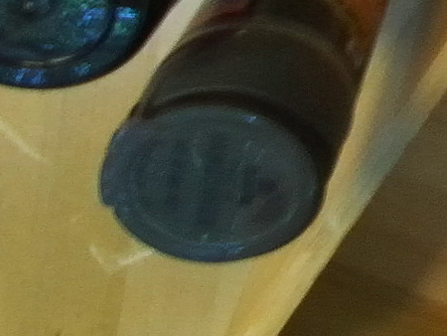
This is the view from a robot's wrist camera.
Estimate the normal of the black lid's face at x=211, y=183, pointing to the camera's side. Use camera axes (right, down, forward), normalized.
x=-0.23, y=0.60, z=-0.77

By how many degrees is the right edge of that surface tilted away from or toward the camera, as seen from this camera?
toward by 17 deg

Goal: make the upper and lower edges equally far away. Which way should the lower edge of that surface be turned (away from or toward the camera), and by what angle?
turn it toward the camera by 38 deg

